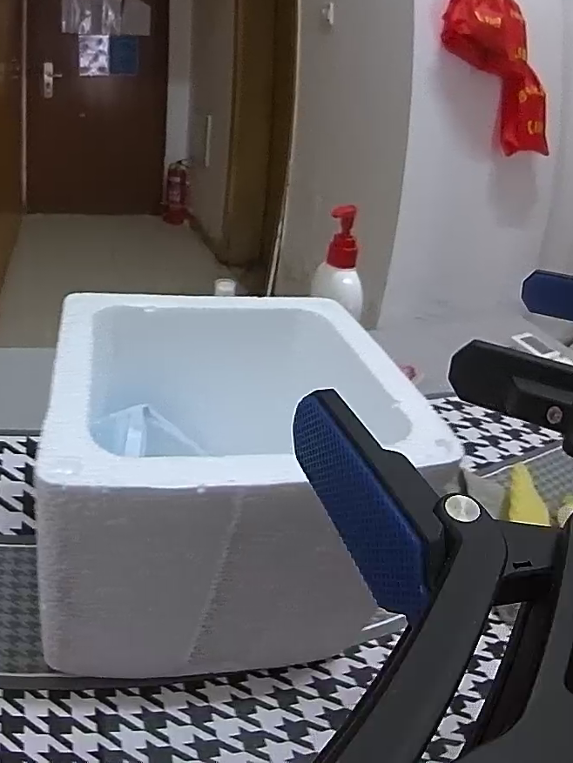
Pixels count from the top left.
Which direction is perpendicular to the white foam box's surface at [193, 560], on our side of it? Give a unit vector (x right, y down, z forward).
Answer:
(0.30, 0.53, -0.79)
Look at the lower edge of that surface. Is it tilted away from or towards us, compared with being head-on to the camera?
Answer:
away from us
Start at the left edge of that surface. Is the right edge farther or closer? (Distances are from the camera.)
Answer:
farther
